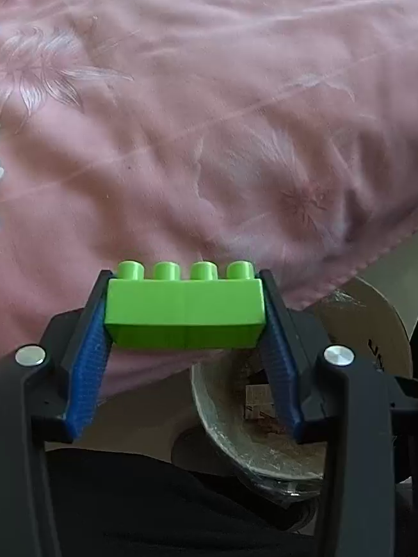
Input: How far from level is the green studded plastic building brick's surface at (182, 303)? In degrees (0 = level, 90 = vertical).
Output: 14°
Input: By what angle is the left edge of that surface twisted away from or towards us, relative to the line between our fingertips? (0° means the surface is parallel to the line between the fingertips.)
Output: 0°
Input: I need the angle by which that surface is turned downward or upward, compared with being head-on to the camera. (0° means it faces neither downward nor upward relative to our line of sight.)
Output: up by 24°
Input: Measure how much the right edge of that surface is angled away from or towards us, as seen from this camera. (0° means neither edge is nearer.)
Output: 0°
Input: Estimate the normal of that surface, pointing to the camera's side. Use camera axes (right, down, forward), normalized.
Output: x=0.06, y=-0.47, z=-0.88
